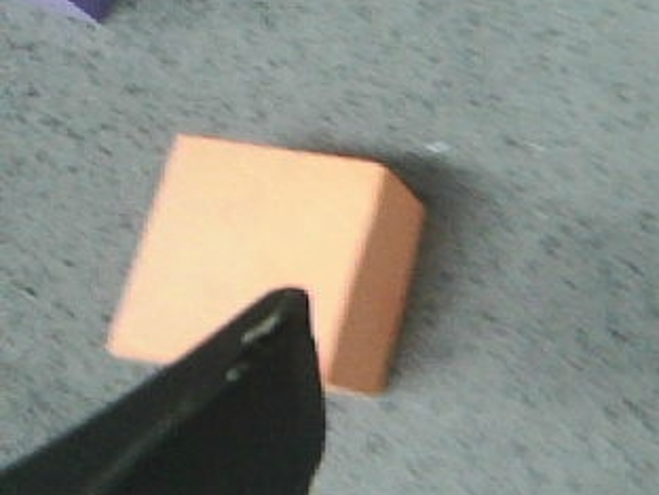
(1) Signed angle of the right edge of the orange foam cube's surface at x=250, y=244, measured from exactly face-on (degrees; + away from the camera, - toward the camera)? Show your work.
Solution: Normal (right, down, forward): [-0.27, -0.18, -0.95]
Result: -20
